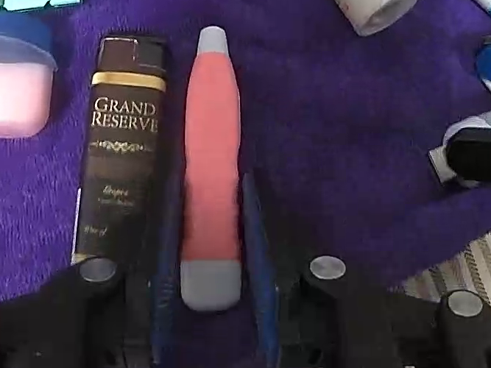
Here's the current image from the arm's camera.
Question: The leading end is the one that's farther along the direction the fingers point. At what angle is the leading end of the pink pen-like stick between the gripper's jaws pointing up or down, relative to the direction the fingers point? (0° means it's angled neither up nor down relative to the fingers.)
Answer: 42 deg up.

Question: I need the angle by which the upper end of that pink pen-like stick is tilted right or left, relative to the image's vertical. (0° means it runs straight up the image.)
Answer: 1 deg right.

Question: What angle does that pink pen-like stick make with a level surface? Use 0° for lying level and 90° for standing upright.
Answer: 6 deg.

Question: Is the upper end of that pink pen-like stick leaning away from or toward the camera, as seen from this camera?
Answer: Away.

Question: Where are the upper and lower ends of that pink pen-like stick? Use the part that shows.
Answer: x=213, y=26 and x=210, y=311

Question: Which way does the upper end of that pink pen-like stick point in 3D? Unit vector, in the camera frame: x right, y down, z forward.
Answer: [-0.02, -0.95, 0.31]

